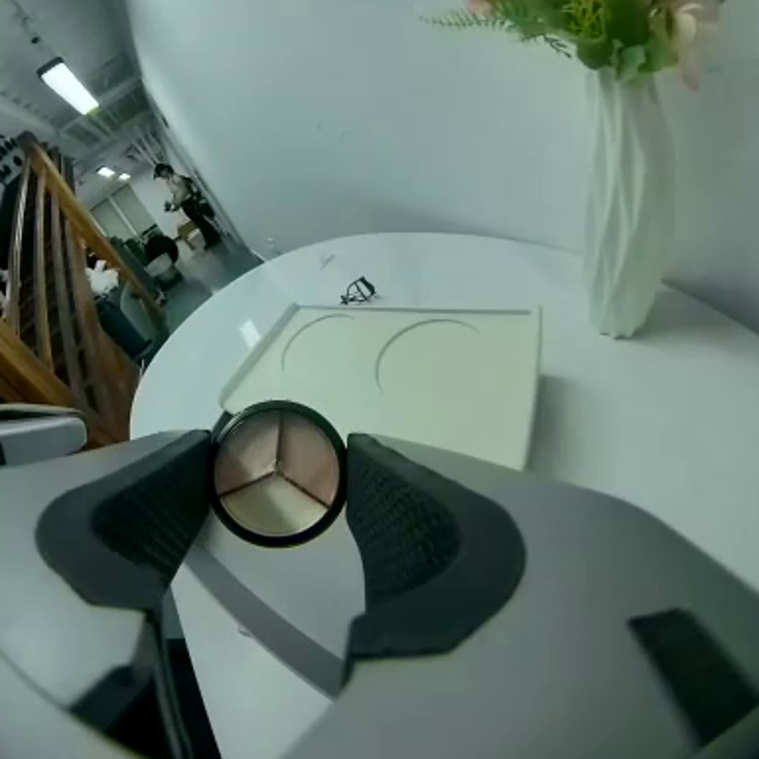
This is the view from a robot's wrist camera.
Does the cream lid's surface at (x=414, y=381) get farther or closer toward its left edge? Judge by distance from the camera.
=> Farther
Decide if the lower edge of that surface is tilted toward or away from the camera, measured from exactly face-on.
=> Toward the camera
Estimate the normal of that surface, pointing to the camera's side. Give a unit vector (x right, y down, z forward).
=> x=-0.31, y=-0.57, z=-0.76
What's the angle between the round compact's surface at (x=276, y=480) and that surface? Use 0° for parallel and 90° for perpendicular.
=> 46°
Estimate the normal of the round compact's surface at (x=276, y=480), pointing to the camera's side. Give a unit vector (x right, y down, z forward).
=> x=0.32, y=-0.16, z=-0.93
